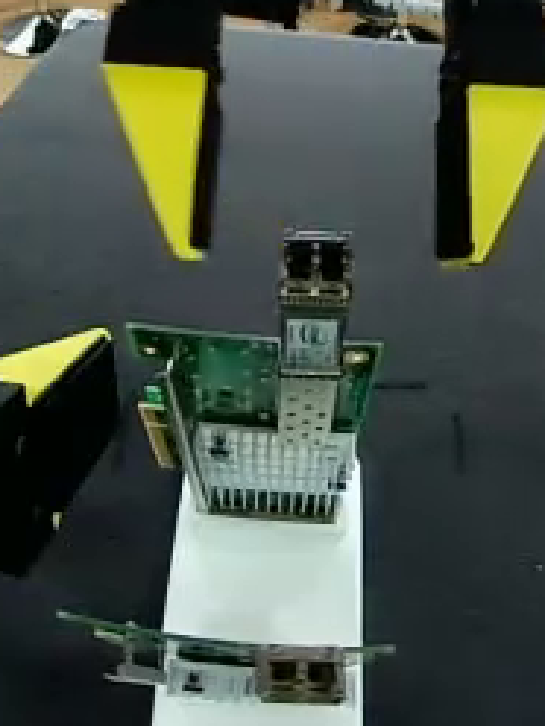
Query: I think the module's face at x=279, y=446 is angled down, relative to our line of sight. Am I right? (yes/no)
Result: yes
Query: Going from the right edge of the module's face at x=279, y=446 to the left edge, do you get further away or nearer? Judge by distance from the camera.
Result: further away
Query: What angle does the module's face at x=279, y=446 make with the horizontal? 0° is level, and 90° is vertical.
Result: 88 degrees
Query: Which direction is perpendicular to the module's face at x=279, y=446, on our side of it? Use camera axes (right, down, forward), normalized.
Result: (-0.09, 0.82, -0.56)
